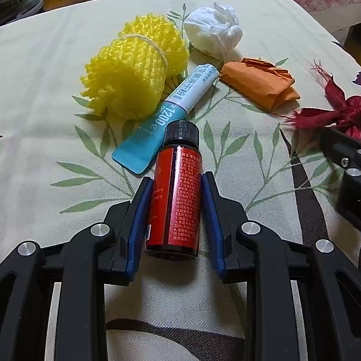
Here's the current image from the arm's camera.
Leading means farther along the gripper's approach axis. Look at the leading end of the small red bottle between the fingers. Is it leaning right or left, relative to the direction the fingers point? right
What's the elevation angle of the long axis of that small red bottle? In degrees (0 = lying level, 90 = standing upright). 2°
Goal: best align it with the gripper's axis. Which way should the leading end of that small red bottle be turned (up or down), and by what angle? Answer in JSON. {"turn": "down", "degrees": 32}
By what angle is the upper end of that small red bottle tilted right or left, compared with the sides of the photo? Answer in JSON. {"direction": "right", "degrees": 8}
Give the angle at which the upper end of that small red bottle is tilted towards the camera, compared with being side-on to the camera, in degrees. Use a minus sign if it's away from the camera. -29
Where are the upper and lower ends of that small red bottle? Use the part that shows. (186, 120) and (167, 259)
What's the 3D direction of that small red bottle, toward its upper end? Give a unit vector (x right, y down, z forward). (0.11, -0.87, 0.48)
